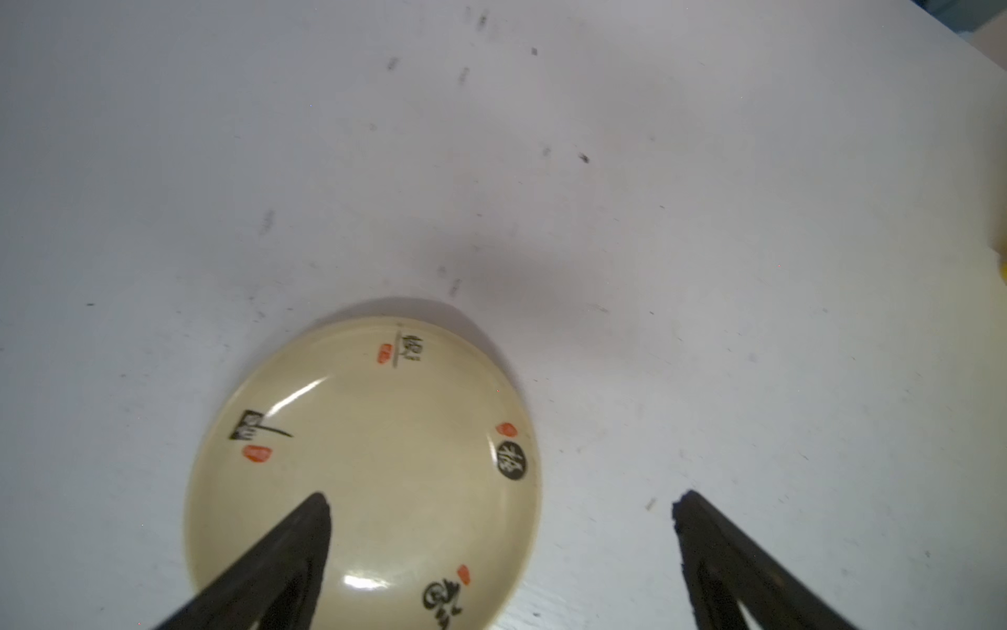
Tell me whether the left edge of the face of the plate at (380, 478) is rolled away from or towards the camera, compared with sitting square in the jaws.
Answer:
Towards.
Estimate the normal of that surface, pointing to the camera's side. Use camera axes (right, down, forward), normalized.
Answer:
x=0.19, y=-0.09, z=-0.98
